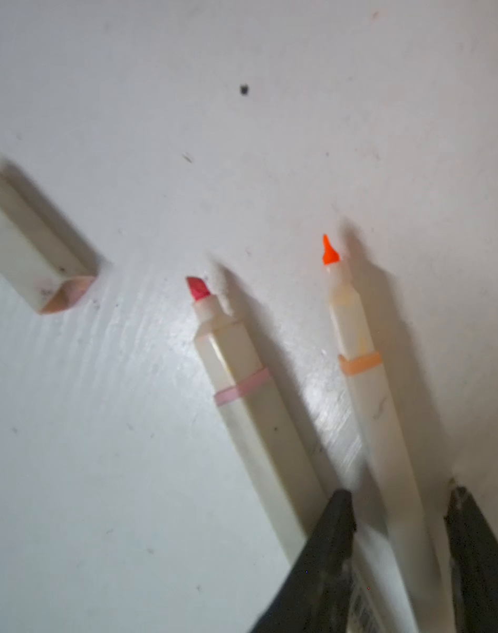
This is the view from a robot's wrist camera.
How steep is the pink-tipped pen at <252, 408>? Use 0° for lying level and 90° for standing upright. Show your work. Ends: lower <313, 546>; upper <193, 276>
Axis, upper to lower (right, down, forward): x=0.39, y=0.92, z=0.01
Up: x=-0.45, y=0.17, z=-0.88
Result: 1 degree
